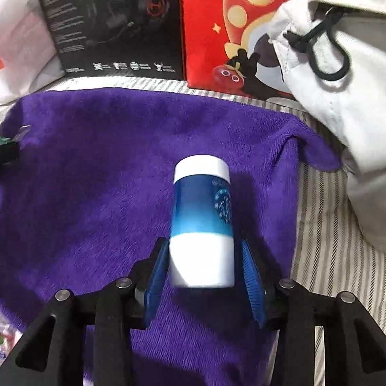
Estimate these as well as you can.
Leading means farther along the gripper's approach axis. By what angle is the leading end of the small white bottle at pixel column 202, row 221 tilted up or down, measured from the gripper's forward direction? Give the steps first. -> Ends: upper column 202, row 154; lower column 202, row 287
Axis, lower to upper (right, down, forward): (0.02, -0.89, 0.46)
Fingers: (0.06, -0.27, 0.96)
Result: 47 degrees up
